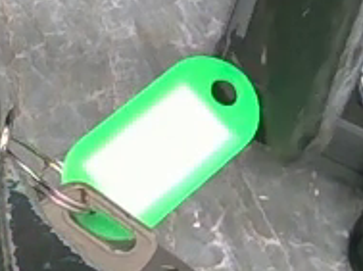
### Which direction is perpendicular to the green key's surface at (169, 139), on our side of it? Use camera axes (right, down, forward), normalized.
(0.36, -0.34, -0.87)

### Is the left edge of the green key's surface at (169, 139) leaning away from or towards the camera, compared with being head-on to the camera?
towards the camera

